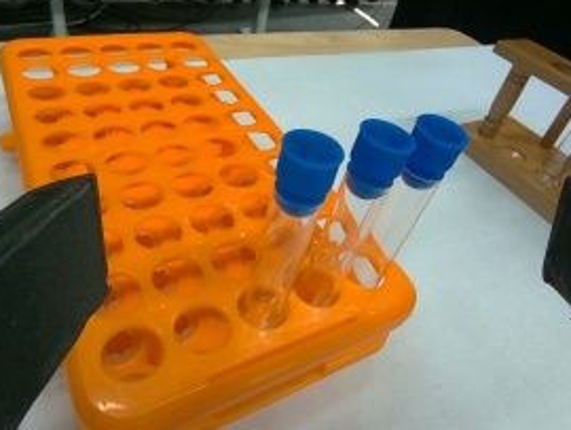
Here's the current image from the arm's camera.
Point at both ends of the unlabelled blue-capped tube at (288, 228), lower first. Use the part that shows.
(258, 328) and (317, 132)
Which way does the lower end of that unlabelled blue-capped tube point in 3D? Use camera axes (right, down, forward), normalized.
[-0.19, 0.67, 0.71]
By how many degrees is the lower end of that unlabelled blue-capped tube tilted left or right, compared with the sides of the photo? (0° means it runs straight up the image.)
Left by 17°
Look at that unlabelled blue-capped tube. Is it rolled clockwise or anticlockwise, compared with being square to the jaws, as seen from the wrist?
Clockwise
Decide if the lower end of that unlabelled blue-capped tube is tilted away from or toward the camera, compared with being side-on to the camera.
Away
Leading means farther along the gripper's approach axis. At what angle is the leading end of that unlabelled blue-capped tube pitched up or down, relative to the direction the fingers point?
Down by 65°
